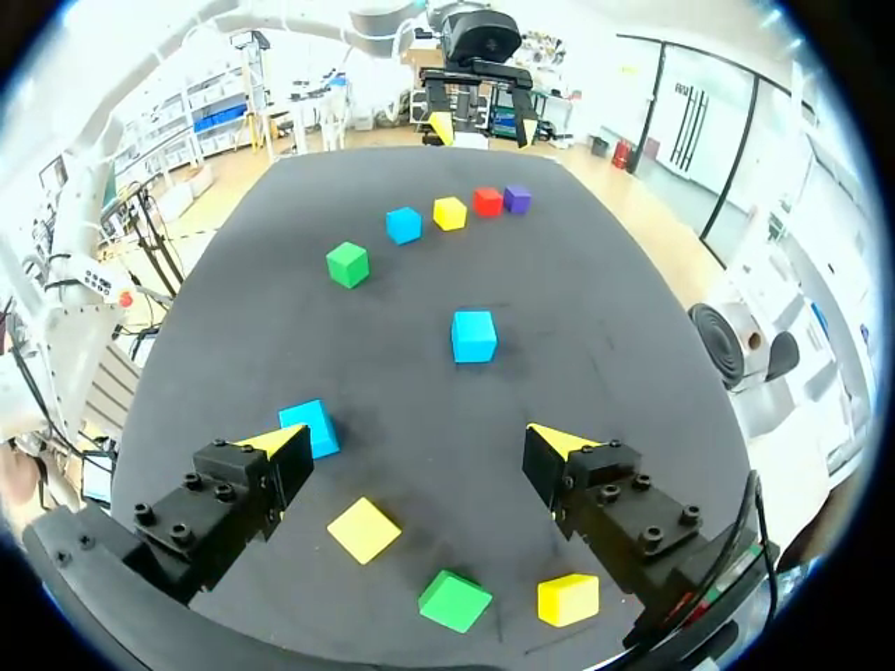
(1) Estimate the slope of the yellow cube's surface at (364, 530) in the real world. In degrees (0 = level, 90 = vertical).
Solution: 2 degrees.
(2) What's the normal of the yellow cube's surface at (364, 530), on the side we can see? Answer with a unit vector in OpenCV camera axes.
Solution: [0.11, -0.62, -0.78]
